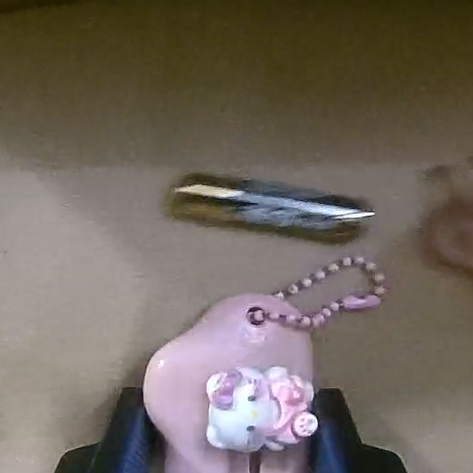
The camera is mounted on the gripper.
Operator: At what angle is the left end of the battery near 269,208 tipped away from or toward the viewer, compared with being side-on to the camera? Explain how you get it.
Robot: Ends: left 167,191; right 371,227
Axis, right to left (right, down, forward): [-0.99, -0.17, 0.00]
Result: Toward by 3 degrees.
